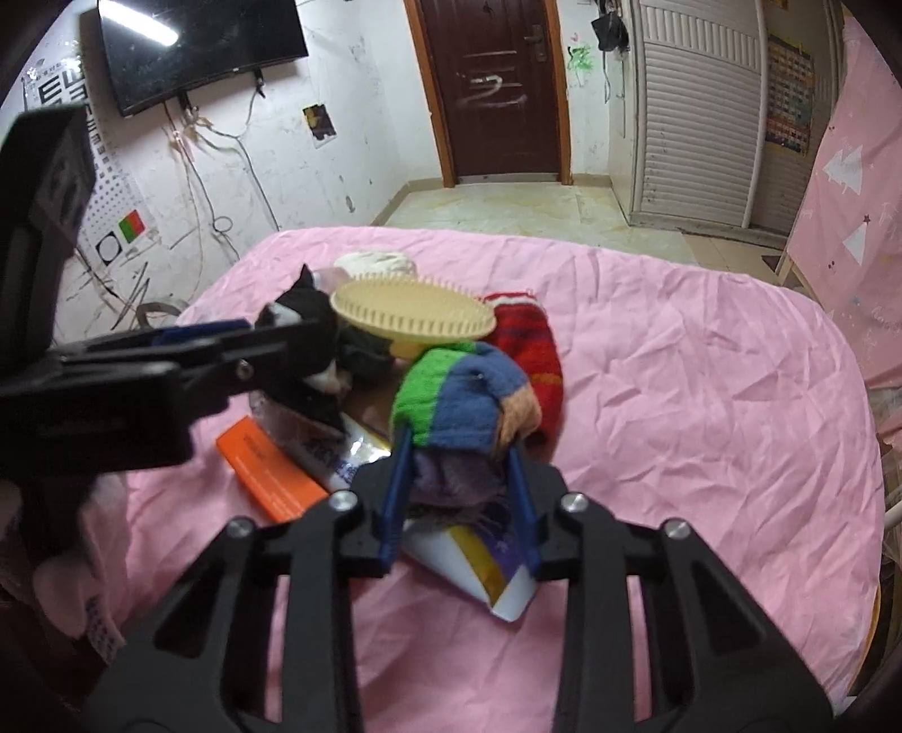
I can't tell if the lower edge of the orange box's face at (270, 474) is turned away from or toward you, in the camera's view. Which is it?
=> Toward me.
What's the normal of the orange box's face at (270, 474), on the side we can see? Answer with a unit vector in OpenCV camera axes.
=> (-0.09, -0.73, -0.68)
